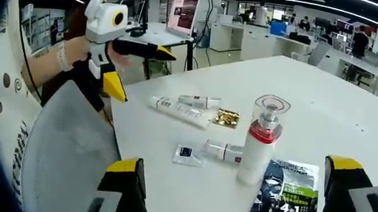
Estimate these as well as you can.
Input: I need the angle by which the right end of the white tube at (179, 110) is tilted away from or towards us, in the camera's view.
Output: 24 deg towards
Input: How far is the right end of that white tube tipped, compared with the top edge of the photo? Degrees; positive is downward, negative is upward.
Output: 20
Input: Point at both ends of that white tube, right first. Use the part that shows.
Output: (211, 121) and (149, 99)
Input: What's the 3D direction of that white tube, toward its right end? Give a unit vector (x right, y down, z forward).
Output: x=0.89, y=0.29, z=-0.34
